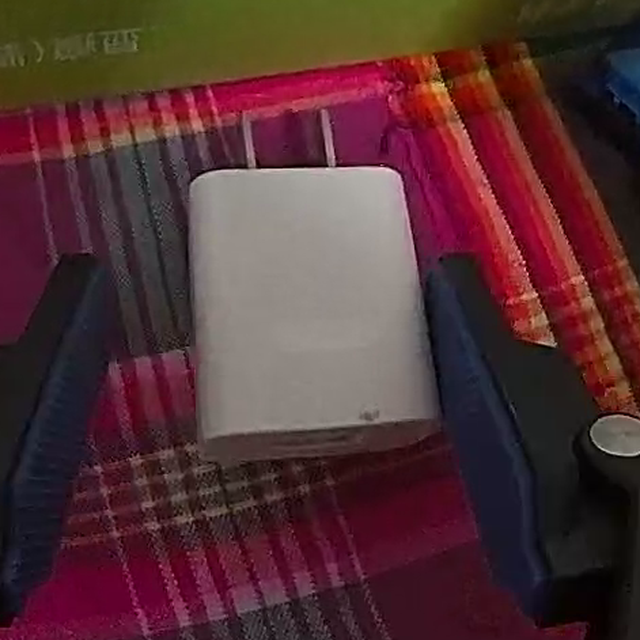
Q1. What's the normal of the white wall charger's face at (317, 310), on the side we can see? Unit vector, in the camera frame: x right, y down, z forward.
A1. x=0.12, y=-0.29, z=-0.95

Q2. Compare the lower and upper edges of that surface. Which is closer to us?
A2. the lower edge

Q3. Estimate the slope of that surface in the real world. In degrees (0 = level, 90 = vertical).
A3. 2 deg

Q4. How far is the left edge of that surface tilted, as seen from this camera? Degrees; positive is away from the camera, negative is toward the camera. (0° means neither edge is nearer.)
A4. -7

